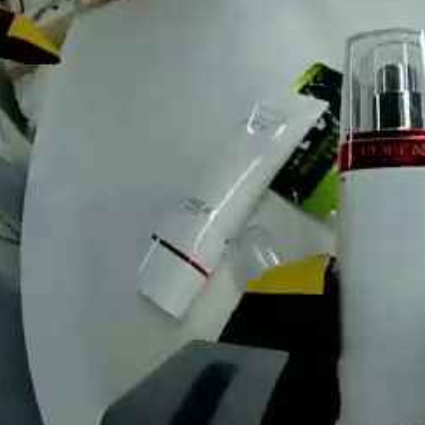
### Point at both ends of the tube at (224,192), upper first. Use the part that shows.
(303,85) and (154,302)

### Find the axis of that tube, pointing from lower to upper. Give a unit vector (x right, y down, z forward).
[0.56, -0.77, 0.30]

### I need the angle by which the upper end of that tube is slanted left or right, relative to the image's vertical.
Right by 35°.

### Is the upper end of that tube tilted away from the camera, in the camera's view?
Yes.

